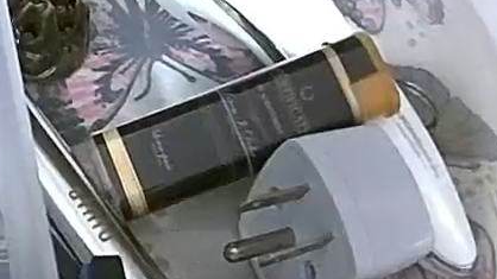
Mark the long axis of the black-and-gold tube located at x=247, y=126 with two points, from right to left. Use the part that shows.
x=387, y=61 and x=106, y=187
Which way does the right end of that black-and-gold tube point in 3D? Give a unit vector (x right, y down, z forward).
(0.89, -0.39, 0.25)
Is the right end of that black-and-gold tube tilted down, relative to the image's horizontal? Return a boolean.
False
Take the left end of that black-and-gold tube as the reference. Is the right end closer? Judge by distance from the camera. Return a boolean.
False
